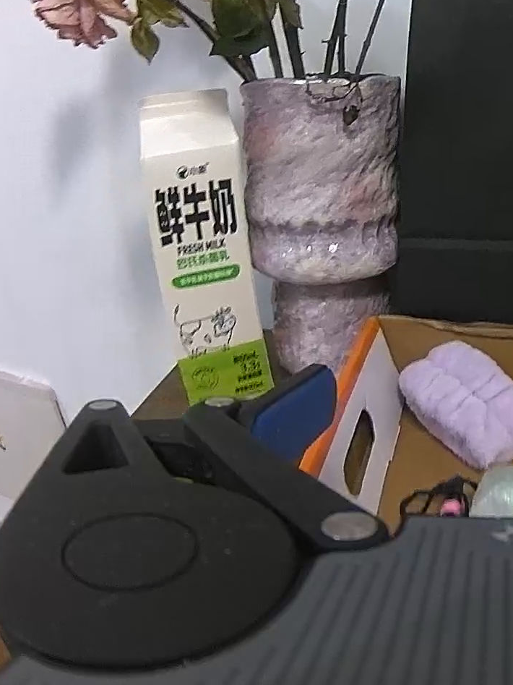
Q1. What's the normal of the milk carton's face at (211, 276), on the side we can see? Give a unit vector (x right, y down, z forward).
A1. x=0.21, y=0.41, z=-0.89

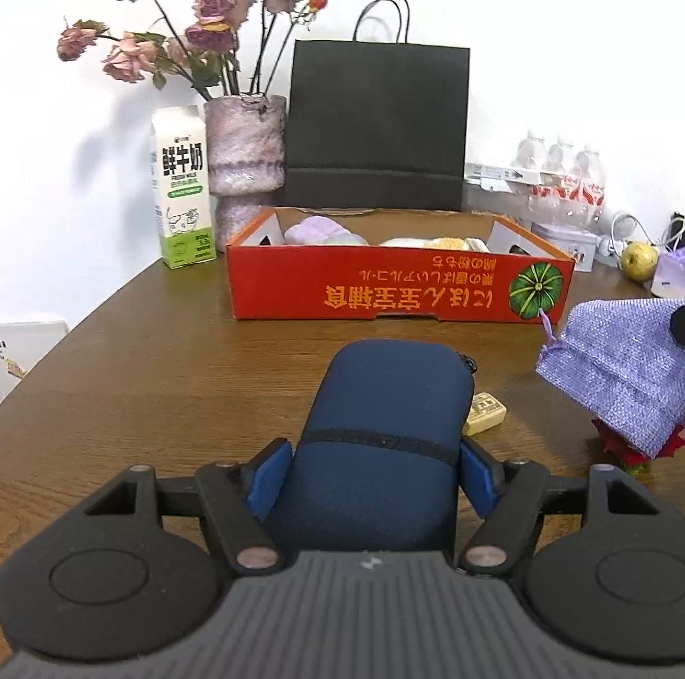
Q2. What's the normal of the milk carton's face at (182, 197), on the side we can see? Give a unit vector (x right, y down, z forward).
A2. x=0.57, y=0.37, z=-0.73

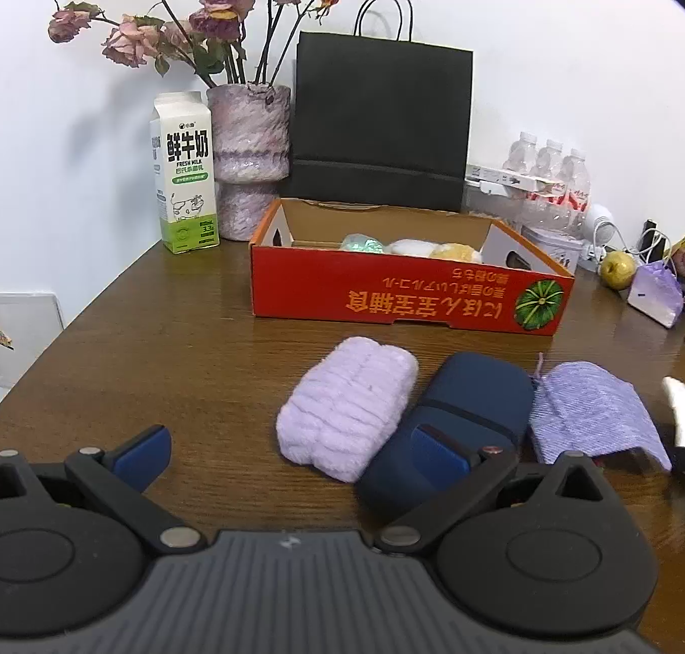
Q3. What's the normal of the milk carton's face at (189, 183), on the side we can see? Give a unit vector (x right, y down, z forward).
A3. x=0.61, y=0.43, z=-0.67

